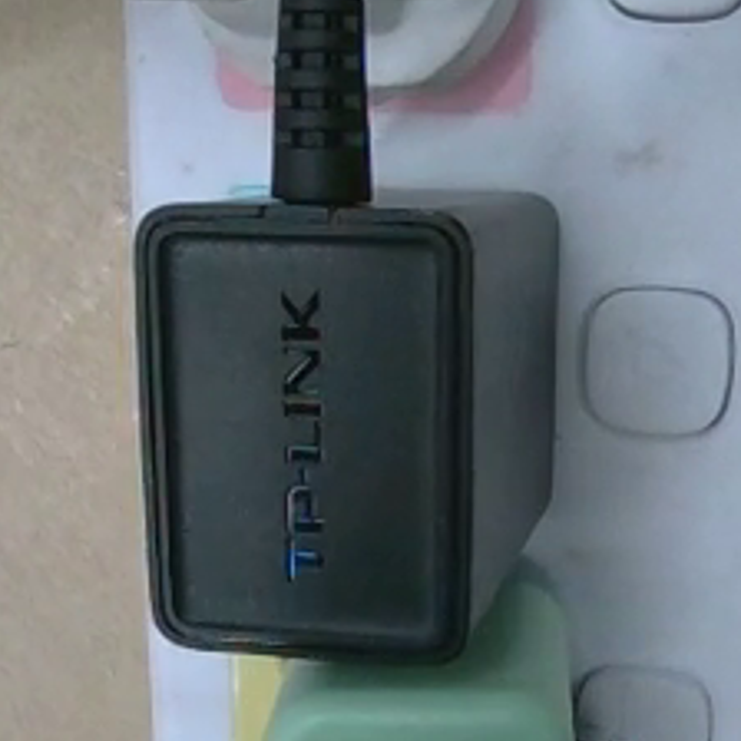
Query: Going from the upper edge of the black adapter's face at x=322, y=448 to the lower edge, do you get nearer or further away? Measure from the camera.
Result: Further away
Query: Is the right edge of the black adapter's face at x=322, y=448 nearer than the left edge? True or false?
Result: True
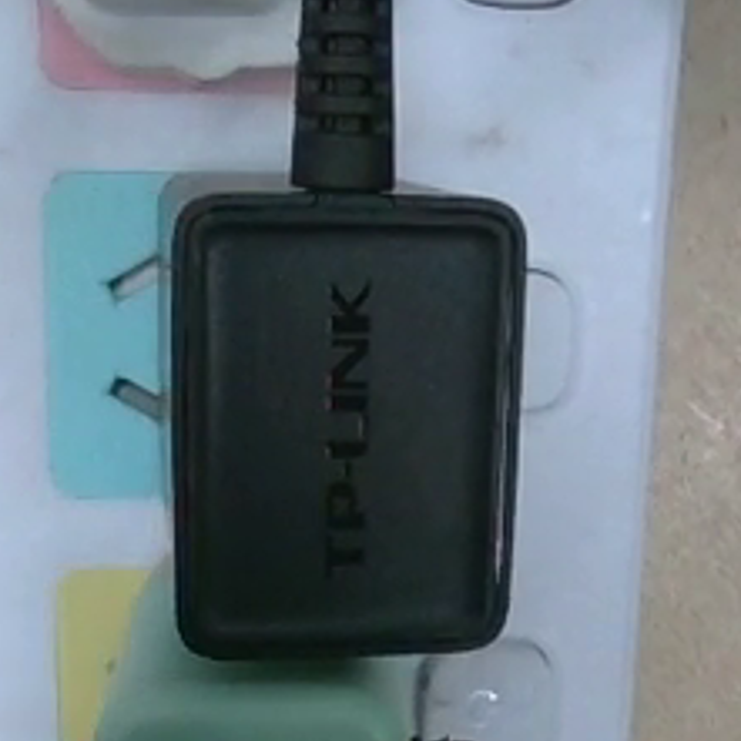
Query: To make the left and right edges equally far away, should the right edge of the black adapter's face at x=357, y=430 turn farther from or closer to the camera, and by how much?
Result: Turn it closer to the camera by 7°
